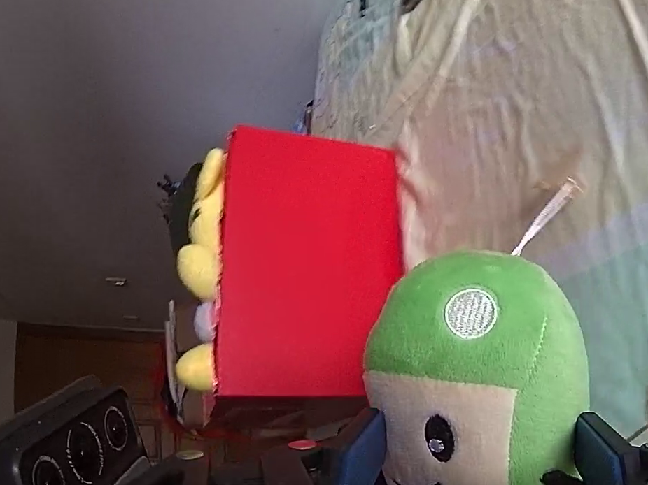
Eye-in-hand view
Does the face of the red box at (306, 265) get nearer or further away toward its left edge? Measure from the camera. nearer
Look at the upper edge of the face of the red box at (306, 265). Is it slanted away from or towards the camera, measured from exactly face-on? away from the camera
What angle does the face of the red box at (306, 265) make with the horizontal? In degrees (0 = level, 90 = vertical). 89 degrees
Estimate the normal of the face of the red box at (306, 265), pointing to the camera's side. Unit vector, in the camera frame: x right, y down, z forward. x=0.26, y=-0.32, z=-0.91
